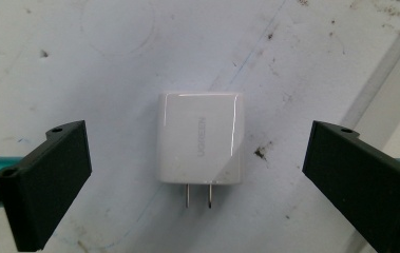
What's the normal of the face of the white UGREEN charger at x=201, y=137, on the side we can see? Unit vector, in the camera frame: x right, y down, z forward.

[0.07, -0.11, -0.99]

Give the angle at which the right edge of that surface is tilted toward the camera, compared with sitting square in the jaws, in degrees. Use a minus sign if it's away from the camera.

2

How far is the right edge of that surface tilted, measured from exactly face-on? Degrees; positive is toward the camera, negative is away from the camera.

-5

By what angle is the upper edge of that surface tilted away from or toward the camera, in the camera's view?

3° away

